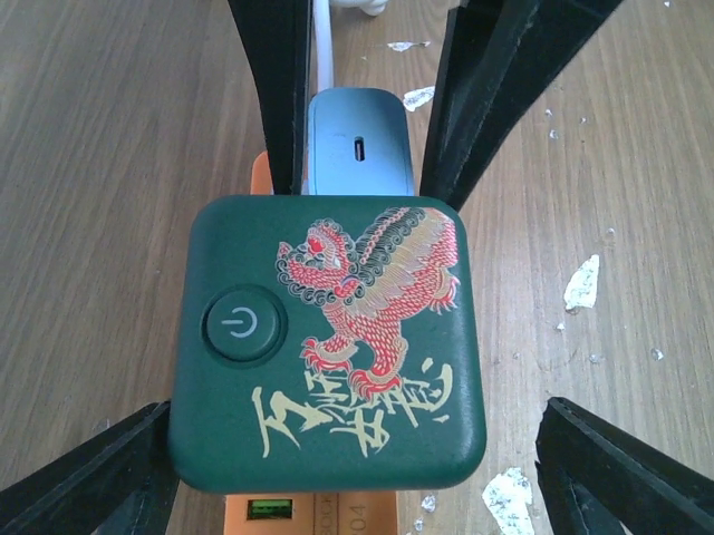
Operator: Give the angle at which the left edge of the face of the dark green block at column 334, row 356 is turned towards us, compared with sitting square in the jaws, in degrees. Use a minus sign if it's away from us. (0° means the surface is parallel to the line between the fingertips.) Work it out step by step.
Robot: Normal (right, down, forward): (0.05, -0.33, -0.94)
Line between the fingertips: (1.00, -0.01, 0.00)
Result: 3
